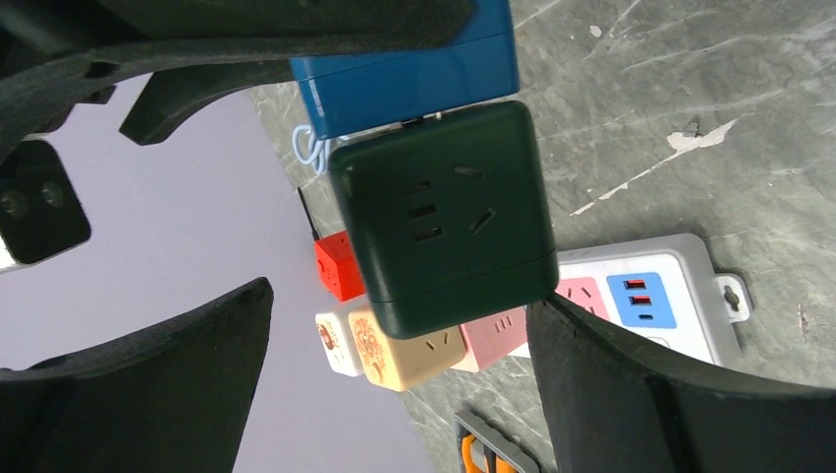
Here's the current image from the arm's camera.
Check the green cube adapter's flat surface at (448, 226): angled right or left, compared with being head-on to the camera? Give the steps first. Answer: Normal (right, down, forward): x=0.12, y=0.22, z=-0.97
Result: right
